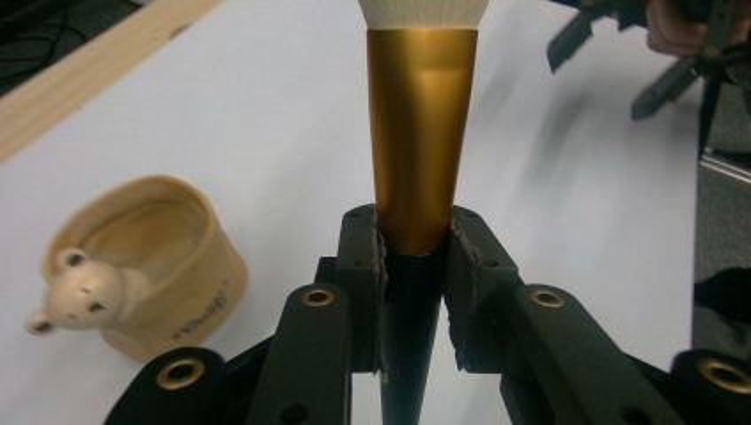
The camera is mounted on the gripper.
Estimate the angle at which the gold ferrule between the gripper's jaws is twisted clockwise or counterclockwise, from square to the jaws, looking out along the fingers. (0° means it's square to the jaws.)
clockwise by 3°
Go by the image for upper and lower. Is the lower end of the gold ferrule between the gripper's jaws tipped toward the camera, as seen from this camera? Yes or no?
no
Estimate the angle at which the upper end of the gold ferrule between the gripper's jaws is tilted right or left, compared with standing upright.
left by 9°
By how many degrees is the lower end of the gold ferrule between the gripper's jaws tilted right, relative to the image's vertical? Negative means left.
-6
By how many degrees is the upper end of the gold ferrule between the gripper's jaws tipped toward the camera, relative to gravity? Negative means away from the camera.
-30
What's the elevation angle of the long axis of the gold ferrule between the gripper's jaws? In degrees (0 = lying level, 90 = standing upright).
59°
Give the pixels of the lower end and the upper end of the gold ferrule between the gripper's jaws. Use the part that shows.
(408, 253) and (430, 27)
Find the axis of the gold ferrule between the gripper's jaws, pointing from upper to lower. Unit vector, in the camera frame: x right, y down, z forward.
x=-0.04, y=0.88, z=0.47
